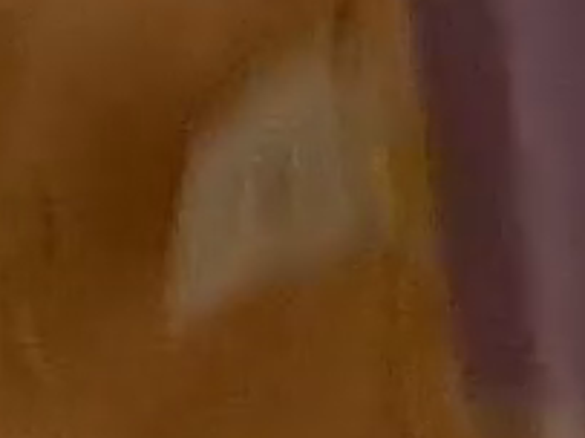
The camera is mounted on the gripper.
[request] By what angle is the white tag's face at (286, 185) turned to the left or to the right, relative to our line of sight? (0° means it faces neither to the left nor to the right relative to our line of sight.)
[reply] Left by 7 degrees.
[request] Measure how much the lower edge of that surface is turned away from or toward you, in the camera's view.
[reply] Away by 6 degrees.
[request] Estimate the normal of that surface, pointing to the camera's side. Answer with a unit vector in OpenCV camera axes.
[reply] [-0.13, 0.13, -0.98]
